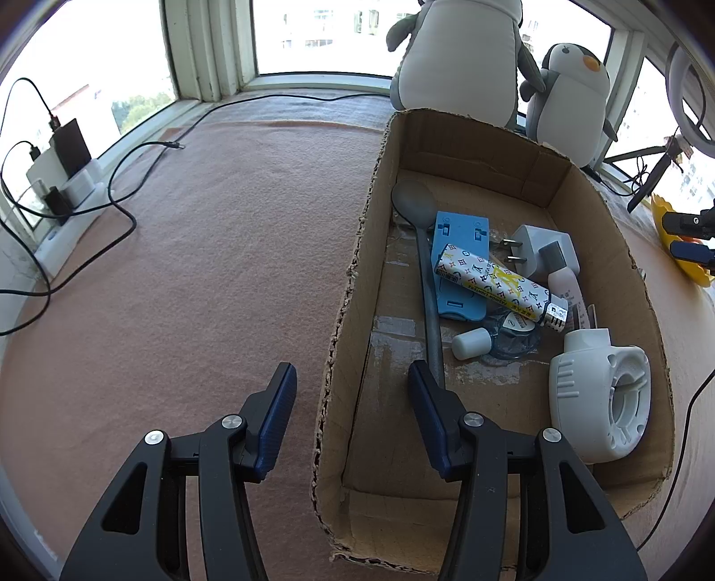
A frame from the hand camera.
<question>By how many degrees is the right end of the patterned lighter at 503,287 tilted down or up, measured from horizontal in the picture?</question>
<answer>27 degrees down</answer>
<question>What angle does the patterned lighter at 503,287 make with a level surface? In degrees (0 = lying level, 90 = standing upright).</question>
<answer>7 degrees</answer>
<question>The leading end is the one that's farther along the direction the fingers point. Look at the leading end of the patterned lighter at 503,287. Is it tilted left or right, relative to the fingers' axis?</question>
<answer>left</answer>
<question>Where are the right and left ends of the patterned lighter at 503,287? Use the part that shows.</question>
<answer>566,321 and 438,256</answer>
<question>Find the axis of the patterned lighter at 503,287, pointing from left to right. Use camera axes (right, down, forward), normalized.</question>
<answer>(0.83, 0.42, -0.36)</answer>
